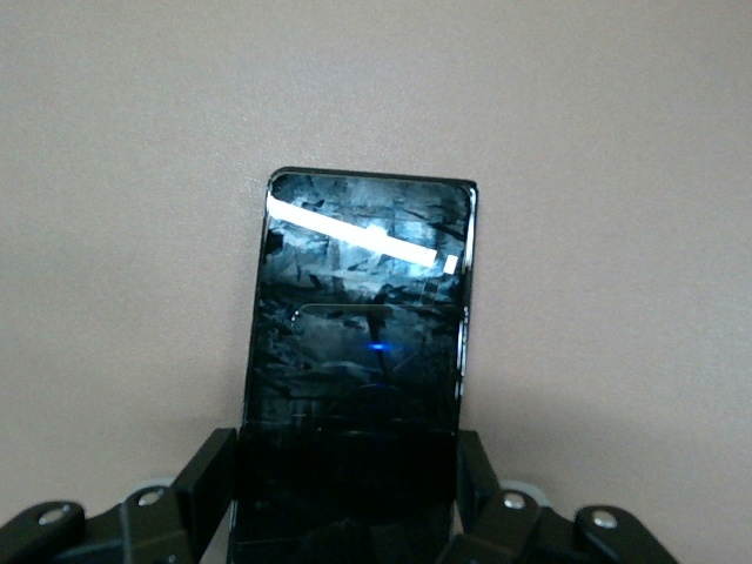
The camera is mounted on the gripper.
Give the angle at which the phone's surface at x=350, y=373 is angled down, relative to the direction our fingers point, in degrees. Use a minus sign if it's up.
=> -12
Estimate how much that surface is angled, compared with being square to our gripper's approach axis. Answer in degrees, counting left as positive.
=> 0
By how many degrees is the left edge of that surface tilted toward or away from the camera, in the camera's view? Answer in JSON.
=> {"direction": "away", "degrees": 3}
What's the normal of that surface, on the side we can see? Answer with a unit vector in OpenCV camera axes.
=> x=0.00, y=-0.10, z=-1.00
